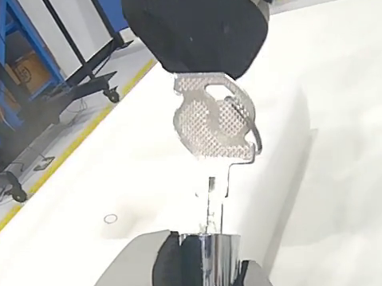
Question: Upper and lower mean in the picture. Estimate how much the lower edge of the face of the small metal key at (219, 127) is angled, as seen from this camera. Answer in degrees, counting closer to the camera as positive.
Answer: 5

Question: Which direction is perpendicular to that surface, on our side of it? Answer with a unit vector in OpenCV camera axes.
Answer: [-0.17, -0.05, -0.98]

